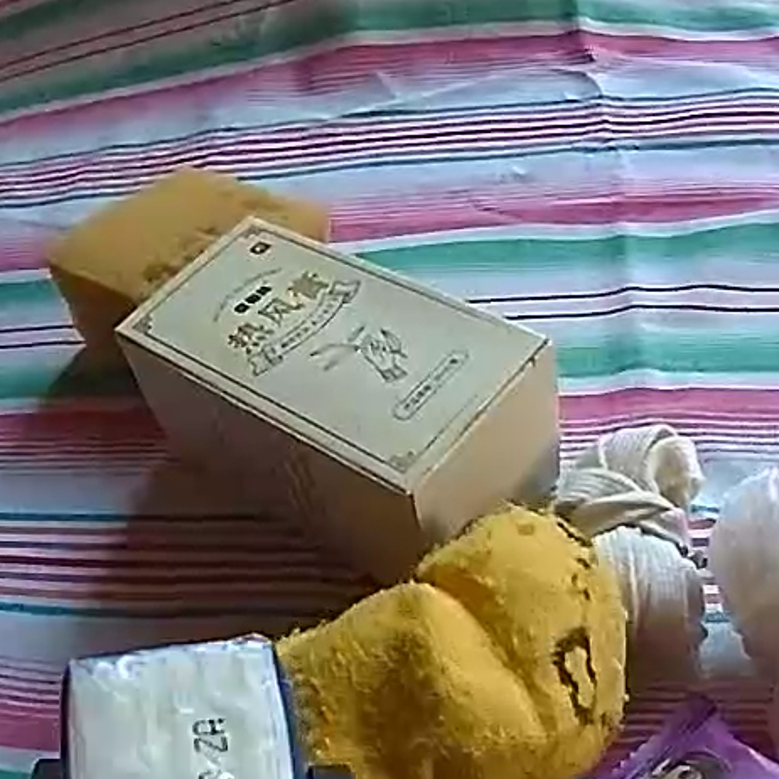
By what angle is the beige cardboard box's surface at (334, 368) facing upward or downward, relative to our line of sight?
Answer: 44° up
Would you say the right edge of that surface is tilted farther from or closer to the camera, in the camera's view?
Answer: closer
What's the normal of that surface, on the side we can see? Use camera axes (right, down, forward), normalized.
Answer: [-0.17, -0.67, -0.72]
